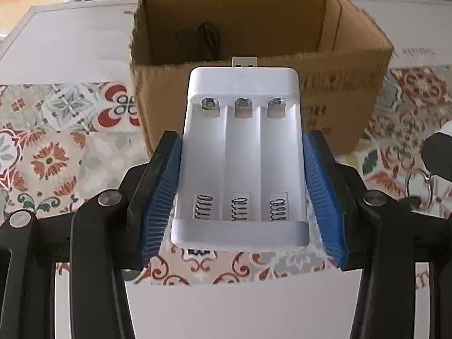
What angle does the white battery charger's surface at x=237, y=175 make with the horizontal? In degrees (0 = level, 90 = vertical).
12°.
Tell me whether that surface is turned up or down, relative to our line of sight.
Up.
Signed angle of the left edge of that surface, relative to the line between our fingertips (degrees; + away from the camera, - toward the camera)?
-3
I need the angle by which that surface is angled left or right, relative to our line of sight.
Right by 3°.
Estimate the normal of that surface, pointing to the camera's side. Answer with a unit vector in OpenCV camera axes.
[0.02, -0.37, -0.93]
